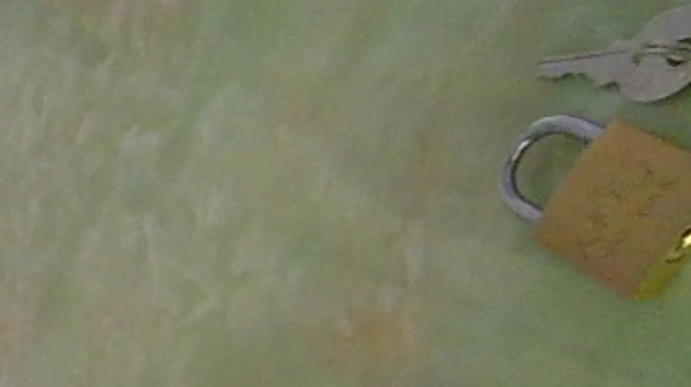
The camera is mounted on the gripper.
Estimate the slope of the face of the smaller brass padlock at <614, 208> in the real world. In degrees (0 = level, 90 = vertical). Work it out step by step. Normal (right, down, forward): [-0.66, -0.12, -0.74]
Up: [-0.67, -0.15, -0.73]
Result: 2°
